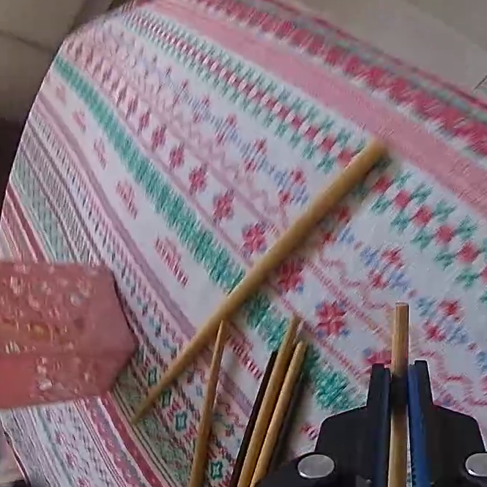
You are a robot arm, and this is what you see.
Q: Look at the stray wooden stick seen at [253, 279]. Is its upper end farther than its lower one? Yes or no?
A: No.
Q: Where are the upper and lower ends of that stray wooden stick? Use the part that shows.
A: [384, 143] and [133, 422]
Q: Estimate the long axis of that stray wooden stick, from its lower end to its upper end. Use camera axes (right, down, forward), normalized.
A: x=0.57, y=-0.65, z=-0.50
